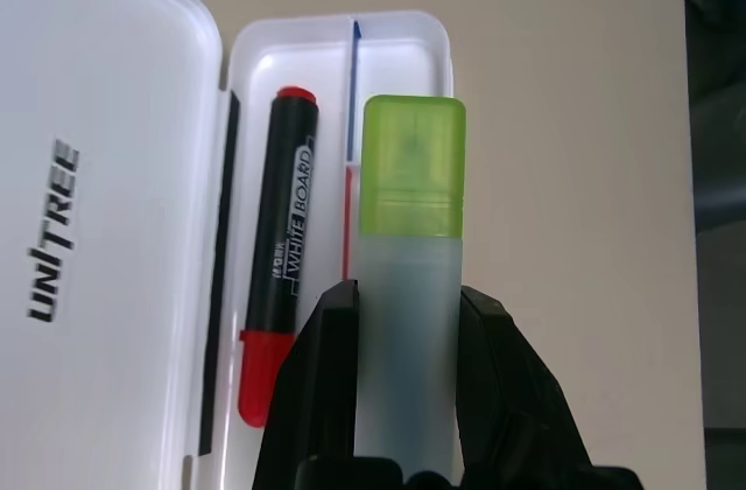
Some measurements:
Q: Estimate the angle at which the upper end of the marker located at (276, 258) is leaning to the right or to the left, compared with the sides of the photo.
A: 7 degrees to the right
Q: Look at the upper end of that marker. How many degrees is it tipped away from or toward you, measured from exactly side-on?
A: 13 degrees away from me
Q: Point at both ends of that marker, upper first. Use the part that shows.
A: (298, 87) and (256, 426)
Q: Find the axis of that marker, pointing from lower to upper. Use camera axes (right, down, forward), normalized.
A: [0.08, -0.97, 0.24]
